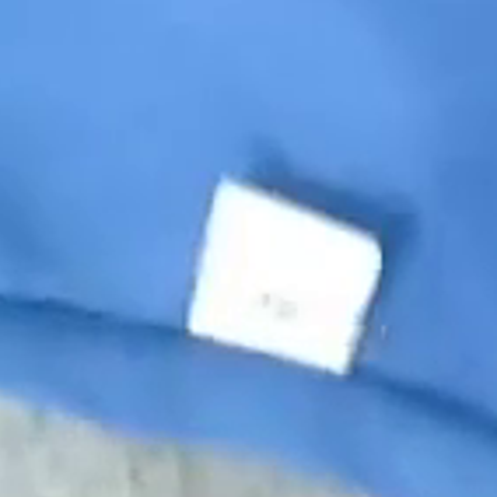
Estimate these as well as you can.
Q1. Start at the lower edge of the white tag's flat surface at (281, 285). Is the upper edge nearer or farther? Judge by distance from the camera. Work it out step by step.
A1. Normal (right, down, forward): x=-0.35, y=0.42, z=-0.84
Result: Nearer.

